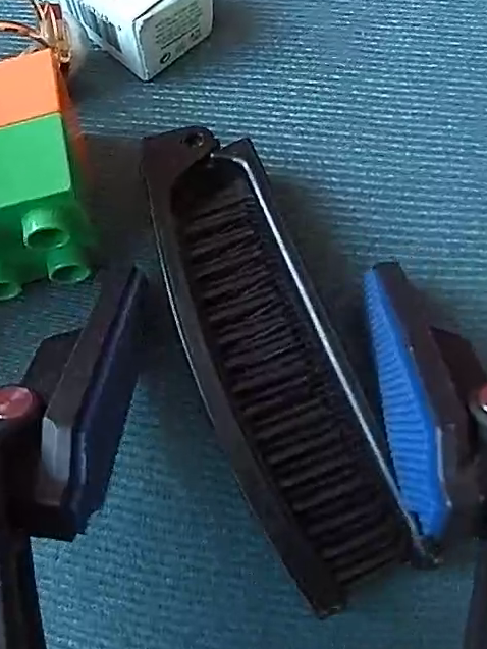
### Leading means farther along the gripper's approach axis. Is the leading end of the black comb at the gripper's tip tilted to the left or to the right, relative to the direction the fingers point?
Left

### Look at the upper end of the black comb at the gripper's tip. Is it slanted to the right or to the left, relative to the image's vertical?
Left

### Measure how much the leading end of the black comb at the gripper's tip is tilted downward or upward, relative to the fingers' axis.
36° up

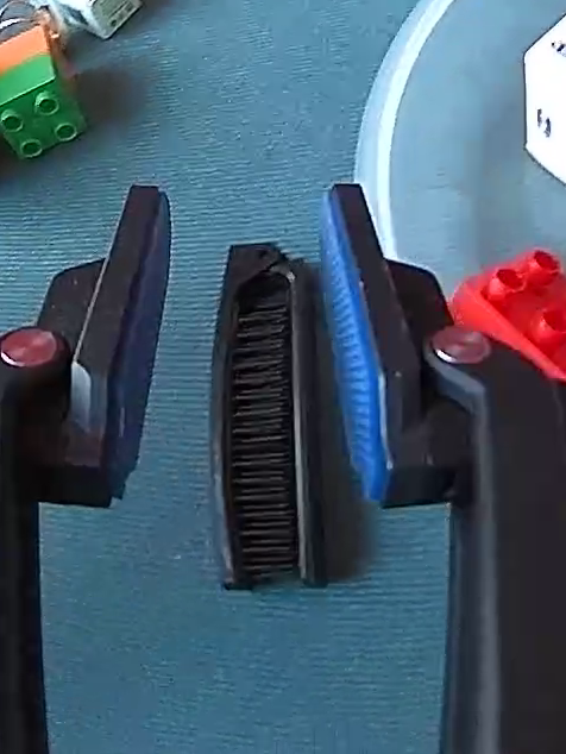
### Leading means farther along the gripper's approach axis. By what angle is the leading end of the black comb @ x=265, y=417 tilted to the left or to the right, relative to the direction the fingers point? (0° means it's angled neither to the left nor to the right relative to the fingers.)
0°

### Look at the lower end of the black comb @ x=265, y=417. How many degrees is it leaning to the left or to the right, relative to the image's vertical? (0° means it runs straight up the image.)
1° right

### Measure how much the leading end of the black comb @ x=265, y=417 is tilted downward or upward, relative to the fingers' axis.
26° up

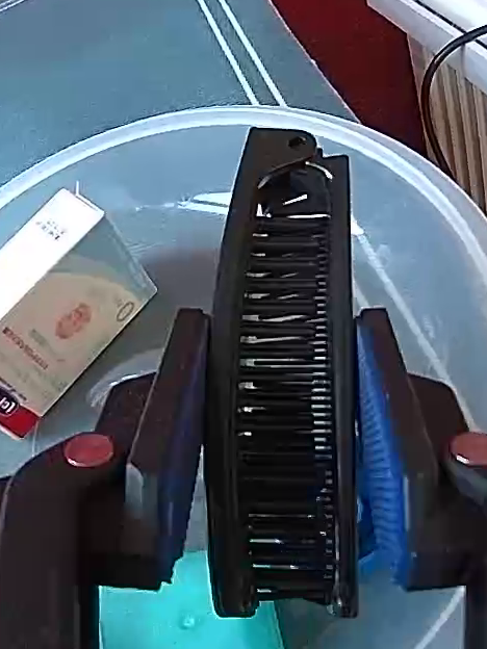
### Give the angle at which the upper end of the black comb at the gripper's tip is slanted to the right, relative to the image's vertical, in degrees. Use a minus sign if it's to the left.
2

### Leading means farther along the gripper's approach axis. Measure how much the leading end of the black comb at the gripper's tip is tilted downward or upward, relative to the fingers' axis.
39° up

